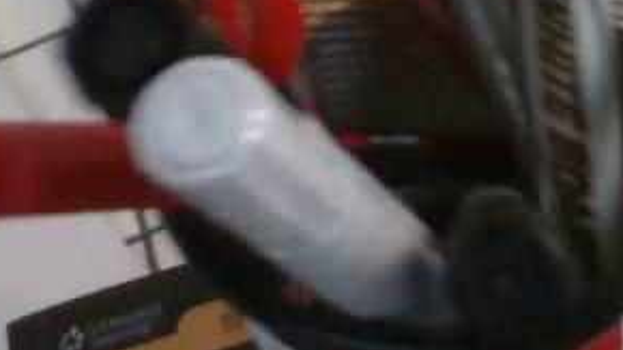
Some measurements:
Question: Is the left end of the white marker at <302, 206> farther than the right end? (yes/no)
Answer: no

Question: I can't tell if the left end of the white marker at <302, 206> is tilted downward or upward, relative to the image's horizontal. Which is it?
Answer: up

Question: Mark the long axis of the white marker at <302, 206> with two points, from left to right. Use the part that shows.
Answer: <147, 86> and <452, 323>

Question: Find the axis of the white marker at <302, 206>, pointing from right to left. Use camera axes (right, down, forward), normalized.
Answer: (-0.44, -0.37, -0.82)

